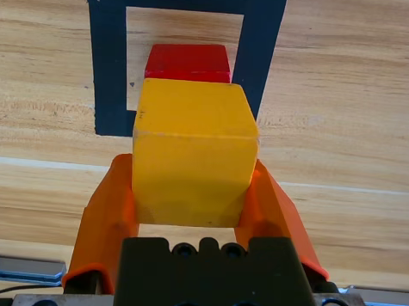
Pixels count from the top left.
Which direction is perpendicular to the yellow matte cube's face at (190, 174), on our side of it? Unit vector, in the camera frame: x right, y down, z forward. (0.08, 0.54, -0.84)
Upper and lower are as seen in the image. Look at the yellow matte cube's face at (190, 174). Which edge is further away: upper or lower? Lower.
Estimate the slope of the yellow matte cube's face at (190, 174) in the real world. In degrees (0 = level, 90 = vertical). 4 deg.
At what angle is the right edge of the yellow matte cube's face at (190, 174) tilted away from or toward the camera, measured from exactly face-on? Away by 3 deg.
